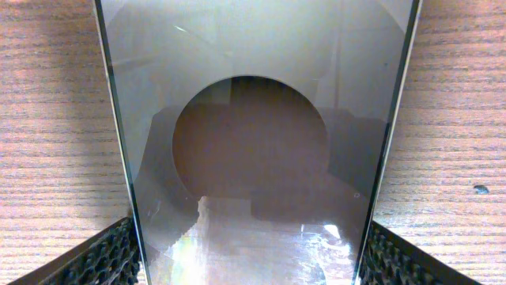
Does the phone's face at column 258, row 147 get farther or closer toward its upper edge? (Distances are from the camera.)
Closer.
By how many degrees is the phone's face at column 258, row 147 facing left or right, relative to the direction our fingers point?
0 degrees.
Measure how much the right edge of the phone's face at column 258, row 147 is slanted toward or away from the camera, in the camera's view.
0 degrees.
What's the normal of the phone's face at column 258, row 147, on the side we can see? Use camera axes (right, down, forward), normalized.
x=-0.01, y=0.36, z=-0.93
